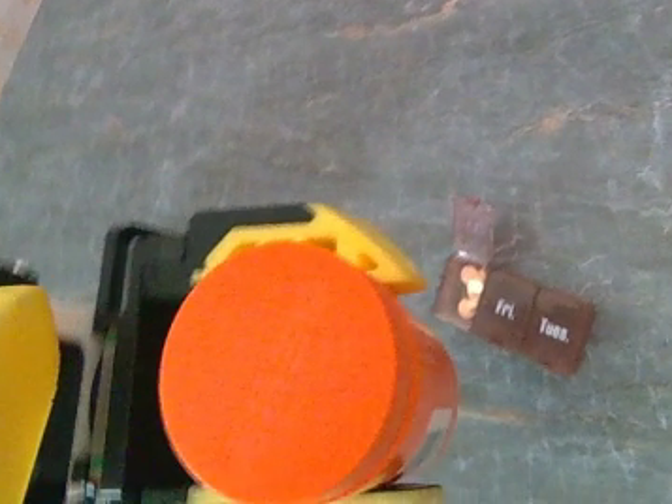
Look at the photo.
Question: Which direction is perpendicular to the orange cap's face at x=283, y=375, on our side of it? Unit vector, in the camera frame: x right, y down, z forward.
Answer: (-0.14, -0.23, -0.96)

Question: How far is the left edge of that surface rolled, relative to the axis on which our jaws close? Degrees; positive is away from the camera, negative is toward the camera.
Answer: 5

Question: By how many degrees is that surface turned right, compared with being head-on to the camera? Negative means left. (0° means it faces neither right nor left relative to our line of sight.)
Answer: -12

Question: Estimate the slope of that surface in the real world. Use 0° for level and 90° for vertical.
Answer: 23 degrees

